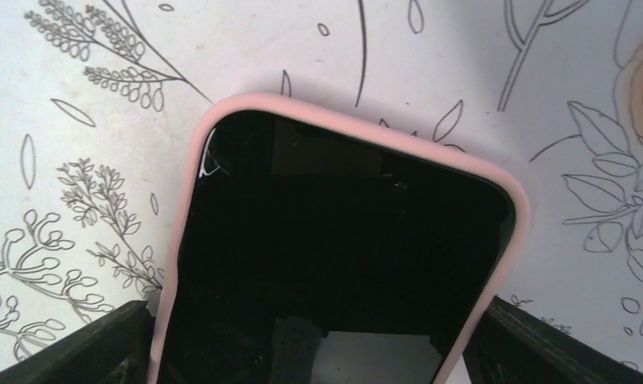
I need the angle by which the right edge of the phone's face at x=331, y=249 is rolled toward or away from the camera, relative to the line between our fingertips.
1 degree toward
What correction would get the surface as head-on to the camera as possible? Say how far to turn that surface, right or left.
turn it 2 degrees left
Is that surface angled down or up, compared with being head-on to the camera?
down
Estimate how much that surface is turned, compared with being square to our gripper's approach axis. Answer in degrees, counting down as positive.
-11
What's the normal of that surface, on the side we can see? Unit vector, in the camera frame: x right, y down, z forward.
[0.00, 0.24, -0.97]
